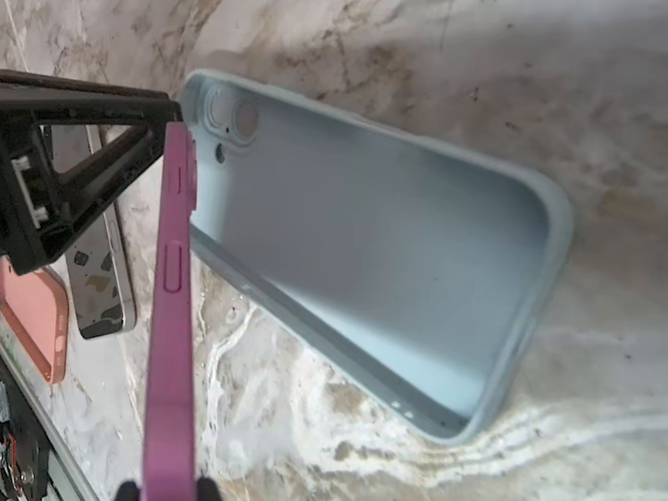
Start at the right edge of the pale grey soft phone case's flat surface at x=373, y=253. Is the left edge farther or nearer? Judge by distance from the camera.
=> farther
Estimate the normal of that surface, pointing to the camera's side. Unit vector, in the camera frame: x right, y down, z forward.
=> x=-0.62, y=0.11, z=-0.78
